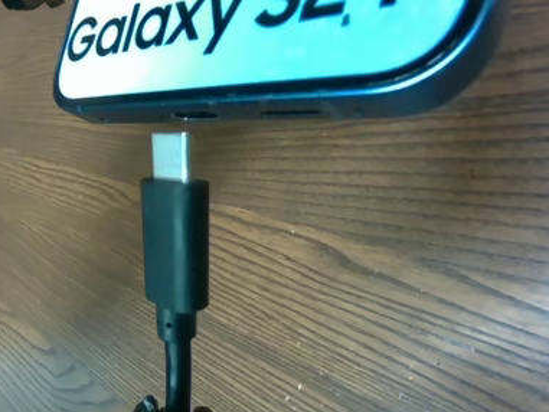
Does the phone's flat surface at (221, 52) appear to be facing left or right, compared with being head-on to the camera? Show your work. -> Normal (right, down, forward): [-0.49, -0.21, -0.85]
Result: left
